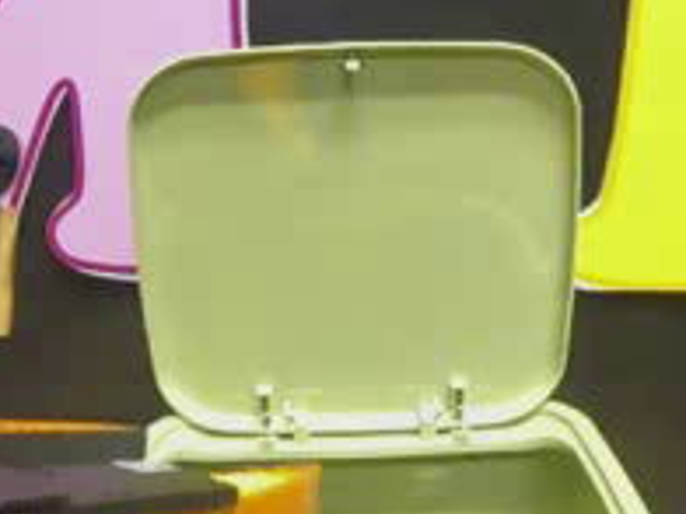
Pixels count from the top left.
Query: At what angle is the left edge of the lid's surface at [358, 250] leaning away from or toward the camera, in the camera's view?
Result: 3 degrees toward the camera
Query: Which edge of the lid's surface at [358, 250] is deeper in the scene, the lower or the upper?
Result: the lower edge
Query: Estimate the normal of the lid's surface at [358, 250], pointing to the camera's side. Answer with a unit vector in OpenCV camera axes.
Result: (0.03, 0.35, -0.94)
